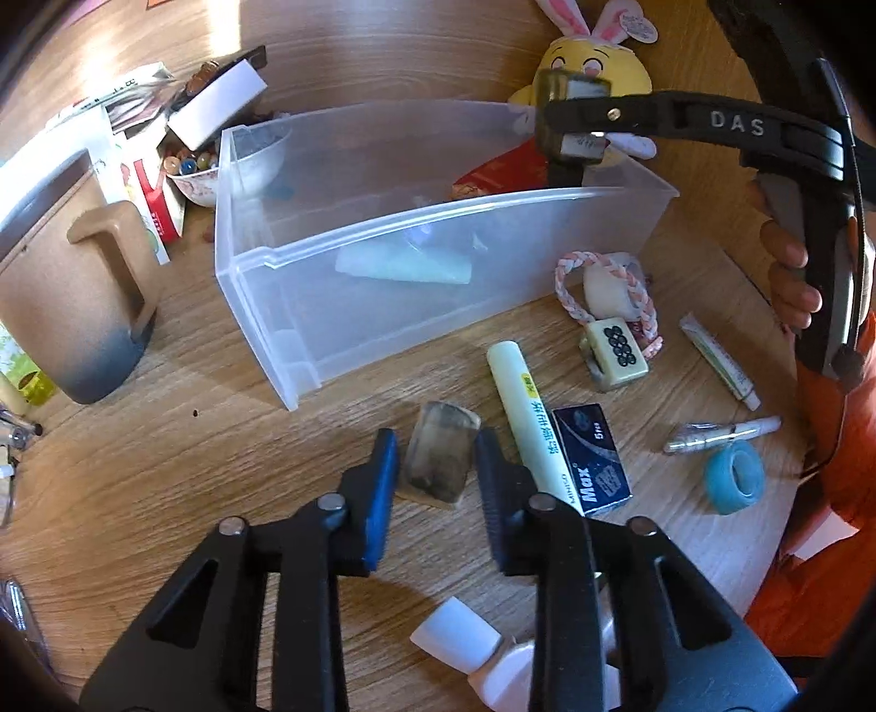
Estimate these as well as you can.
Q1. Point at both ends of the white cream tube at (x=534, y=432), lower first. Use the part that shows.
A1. (x=570, y=520) and (x=495, y=344)

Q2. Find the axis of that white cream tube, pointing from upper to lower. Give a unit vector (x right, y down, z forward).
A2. (0.26, 0.79, -0.55)

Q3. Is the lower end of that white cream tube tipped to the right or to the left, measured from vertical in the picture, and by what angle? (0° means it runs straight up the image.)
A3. to the right by 23°

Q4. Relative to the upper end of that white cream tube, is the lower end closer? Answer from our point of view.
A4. yep

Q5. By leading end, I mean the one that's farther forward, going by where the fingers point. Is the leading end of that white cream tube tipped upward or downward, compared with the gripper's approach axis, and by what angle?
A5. upward by 39°

